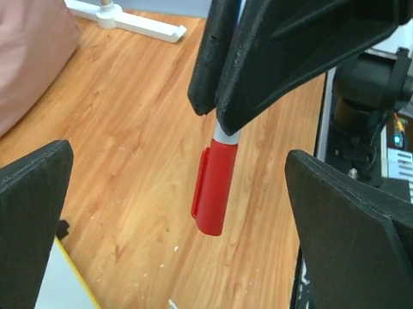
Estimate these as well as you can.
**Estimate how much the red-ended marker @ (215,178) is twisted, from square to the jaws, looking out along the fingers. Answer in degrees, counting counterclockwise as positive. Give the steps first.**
Ends: upper (225,124); lower (204,234)
Axis, lower to upper (right, down, forward): (0.16, -0.88, -0.44)
Fingers: (-0.03, -0.84, 0.54)
Result: -8

